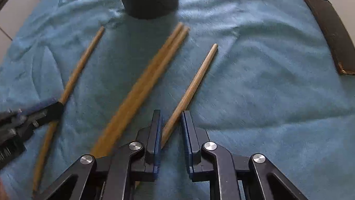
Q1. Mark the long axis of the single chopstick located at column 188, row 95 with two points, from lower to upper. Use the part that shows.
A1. column 157, row 145 and column 216, row 44

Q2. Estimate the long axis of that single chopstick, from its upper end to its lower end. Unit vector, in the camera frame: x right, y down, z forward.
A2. (-0.50, 0.83, -0.25)

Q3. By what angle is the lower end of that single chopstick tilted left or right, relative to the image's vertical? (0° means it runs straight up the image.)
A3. 30 degrees left

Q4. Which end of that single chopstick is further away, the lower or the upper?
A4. Upper

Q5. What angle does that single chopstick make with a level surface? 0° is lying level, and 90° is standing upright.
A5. 2 degrees

